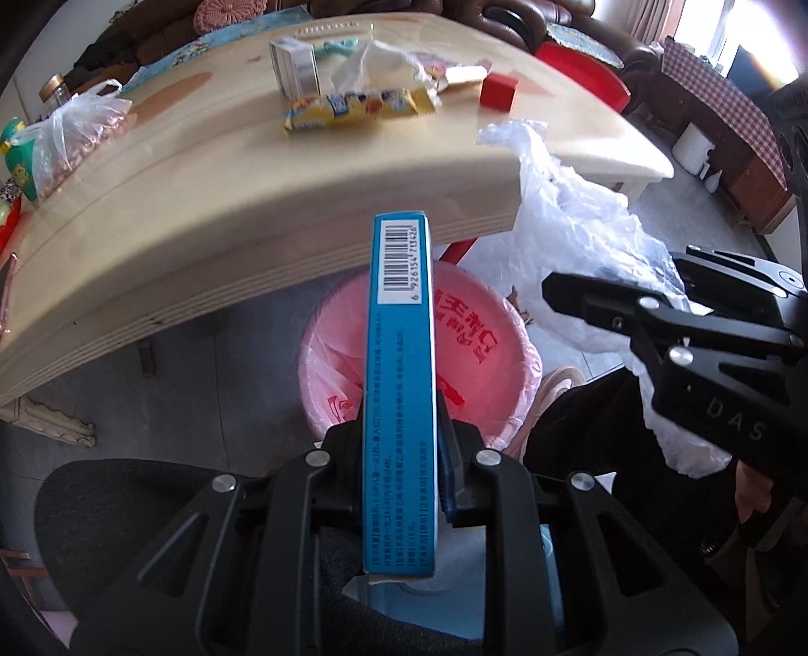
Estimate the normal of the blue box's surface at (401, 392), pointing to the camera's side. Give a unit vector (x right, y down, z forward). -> [-0.06, -0.41, -0.91]
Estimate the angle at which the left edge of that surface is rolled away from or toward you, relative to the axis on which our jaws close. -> 4 deg away
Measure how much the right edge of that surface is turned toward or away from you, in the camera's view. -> 4 deg toward
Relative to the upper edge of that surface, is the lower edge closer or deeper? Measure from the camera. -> Closer
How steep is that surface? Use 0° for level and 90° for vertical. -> 6 deg
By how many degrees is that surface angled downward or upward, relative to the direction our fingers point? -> 40 deg up
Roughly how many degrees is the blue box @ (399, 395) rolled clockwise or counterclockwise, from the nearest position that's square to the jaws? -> 0 deg
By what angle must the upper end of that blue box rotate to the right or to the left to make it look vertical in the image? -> 0 deg
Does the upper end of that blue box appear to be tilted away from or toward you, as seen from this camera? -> Away
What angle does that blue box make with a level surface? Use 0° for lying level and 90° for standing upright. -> 0 deg
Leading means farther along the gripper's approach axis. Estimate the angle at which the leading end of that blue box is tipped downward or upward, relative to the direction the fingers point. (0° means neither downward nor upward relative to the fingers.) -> 50 deg up
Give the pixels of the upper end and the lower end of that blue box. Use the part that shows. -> (401, 211) and (399, 577)
